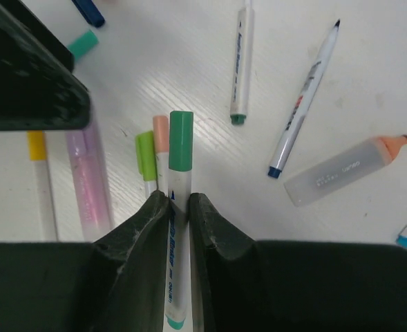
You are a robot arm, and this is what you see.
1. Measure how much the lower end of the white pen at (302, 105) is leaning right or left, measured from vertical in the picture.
Left by 23 degrees
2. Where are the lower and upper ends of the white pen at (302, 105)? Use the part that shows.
(271, 177) and (339, 19)
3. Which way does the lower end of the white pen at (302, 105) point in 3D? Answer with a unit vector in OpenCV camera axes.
(-0.39, 0.92, 0.01)
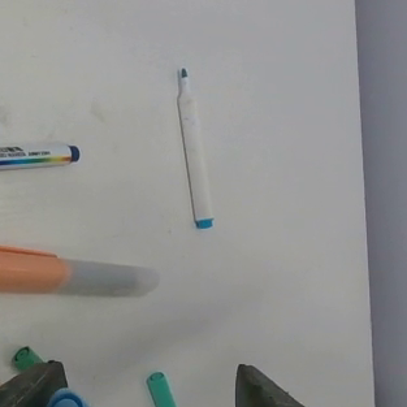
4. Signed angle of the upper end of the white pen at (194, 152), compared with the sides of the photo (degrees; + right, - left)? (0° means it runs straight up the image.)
-8
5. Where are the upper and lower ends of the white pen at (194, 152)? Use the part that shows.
(181, 69) and (205, 228)
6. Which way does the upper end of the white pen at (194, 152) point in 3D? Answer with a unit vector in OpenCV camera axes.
(-0.16, -0.99, -0.03)
